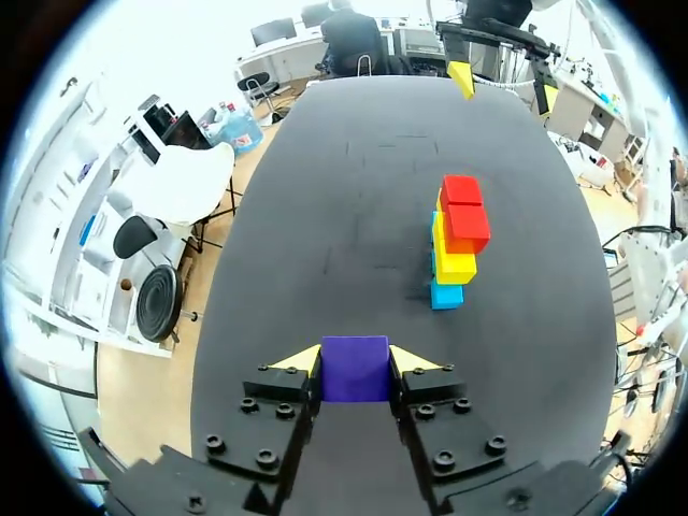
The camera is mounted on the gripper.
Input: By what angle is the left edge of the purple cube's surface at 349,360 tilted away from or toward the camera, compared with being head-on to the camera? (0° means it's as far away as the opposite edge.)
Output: away by 3 deg
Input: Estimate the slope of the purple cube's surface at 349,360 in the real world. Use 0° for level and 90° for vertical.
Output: 28 deg
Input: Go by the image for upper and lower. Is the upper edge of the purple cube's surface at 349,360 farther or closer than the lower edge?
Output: farther
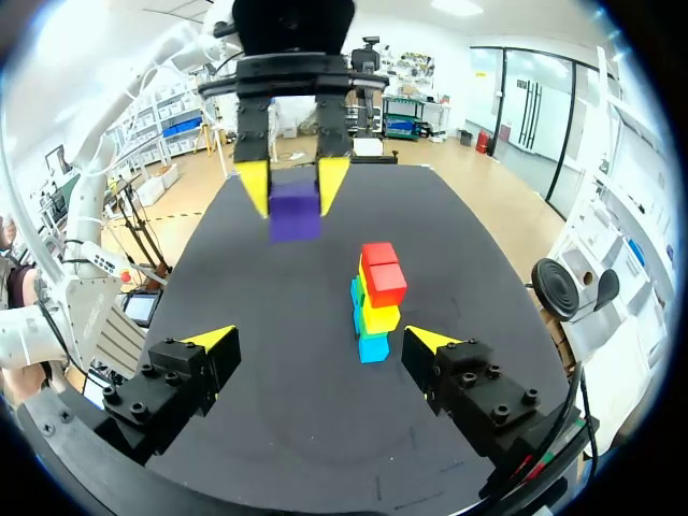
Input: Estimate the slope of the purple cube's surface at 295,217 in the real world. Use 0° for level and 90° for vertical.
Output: 72 deg
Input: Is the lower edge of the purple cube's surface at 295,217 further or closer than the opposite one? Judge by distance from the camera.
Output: further
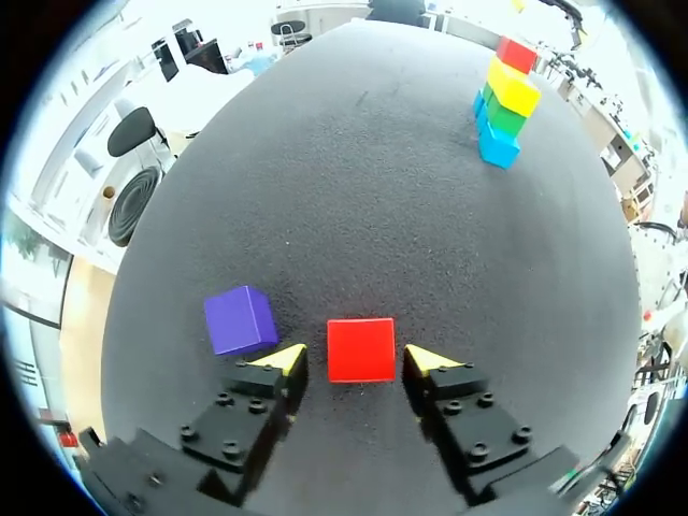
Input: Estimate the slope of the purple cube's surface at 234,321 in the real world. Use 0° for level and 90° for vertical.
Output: 1 deg
